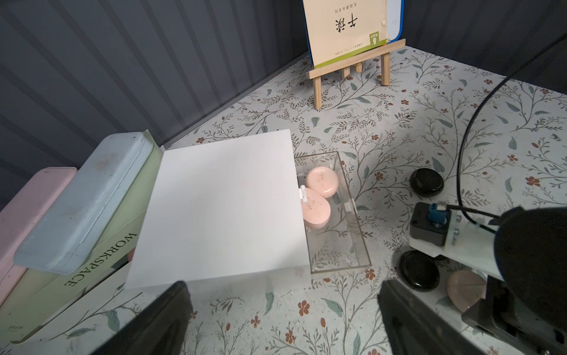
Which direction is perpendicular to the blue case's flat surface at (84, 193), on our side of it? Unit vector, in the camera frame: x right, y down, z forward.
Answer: [-0.17, -0.54, -0.82]
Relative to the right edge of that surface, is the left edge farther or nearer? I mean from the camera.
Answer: Farther.
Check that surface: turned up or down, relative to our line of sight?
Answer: Up.
